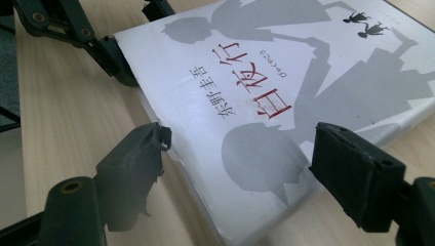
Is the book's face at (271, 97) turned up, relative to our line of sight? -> Yes
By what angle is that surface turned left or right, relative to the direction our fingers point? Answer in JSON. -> {"direction": "right", "degrees": 4}
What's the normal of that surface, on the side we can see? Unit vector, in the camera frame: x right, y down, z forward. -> (0.06, -0.45, -0.89)
